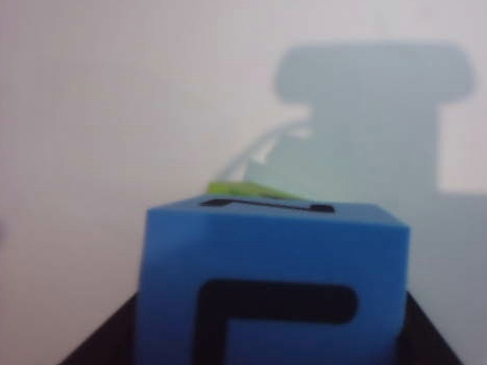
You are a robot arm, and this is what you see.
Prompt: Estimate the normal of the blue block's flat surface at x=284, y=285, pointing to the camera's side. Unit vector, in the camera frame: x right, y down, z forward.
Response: x=-0.12, y=0.00, z=-0.99

